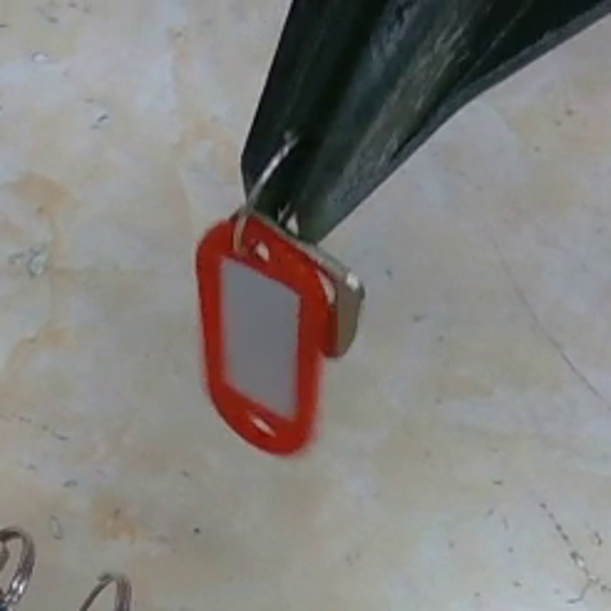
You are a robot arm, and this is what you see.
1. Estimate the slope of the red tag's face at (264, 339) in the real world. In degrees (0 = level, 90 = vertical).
73 degrees
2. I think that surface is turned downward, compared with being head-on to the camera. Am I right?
Yes
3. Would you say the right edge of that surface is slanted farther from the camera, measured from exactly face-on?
No
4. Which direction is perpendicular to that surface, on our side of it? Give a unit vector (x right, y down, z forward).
(-0.37, 0.48, -0.80)
